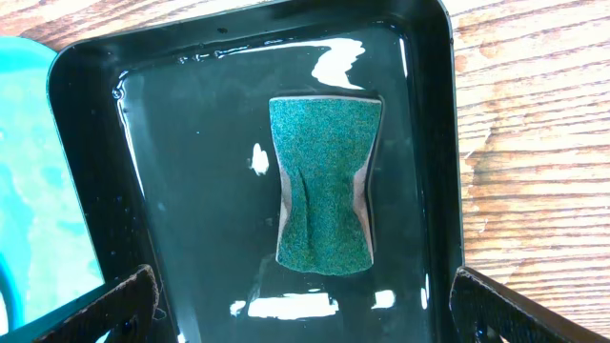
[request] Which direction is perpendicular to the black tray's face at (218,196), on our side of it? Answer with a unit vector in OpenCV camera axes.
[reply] x=-0.09, y=0.21, z=-0.97
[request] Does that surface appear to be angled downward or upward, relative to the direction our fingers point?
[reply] up
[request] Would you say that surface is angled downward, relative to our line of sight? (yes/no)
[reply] yes
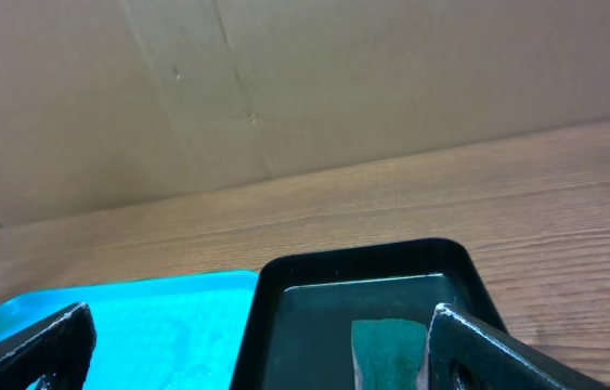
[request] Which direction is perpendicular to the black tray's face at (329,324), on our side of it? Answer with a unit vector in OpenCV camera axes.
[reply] x=-0.23, y=-0.85, z=-0.47
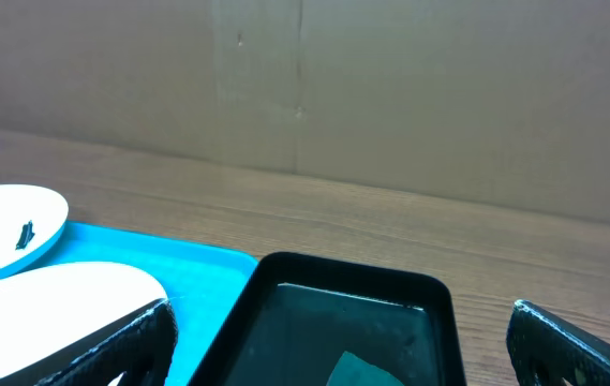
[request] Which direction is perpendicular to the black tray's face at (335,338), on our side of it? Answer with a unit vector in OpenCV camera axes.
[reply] x=0.05, y=-0.89, z=-0.44
